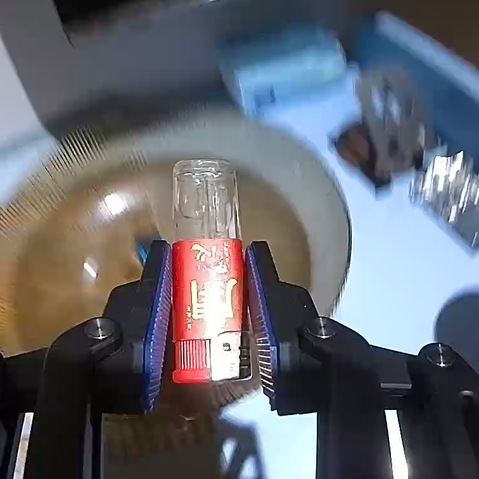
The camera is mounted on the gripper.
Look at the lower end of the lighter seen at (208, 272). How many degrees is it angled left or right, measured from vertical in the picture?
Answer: 1 degree right
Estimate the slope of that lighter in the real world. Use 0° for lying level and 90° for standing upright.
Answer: 10 degrees
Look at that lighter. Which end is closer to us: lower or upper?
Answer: The lower end
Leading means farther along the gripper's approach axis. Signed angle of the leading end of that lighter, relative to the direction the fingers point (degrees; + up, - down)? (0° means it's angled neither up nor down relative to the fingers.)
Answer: 39
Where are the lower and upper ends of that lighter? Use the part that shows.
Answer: (209, 384) and (206, 159)
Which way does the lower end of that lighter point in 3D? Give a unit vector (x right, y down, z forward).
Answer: x=0.05, y=0.92, z=-0.40
